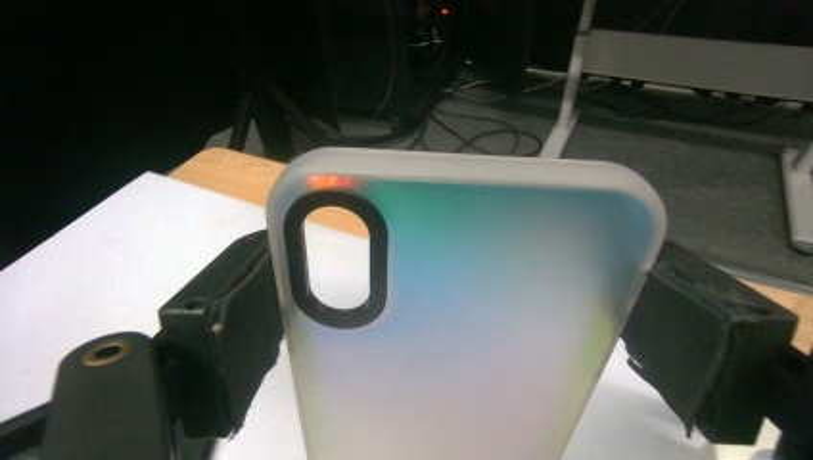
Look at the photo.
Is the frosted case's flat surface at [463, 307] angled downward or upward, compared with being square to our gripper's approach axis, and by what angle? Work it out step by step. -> Normal (right, down, forward): x=-0.01, y=0.47, z=-0.88
Fingers: x=-0.01, y=-0.31, z=0.95
Result: Down by 10 degrees.
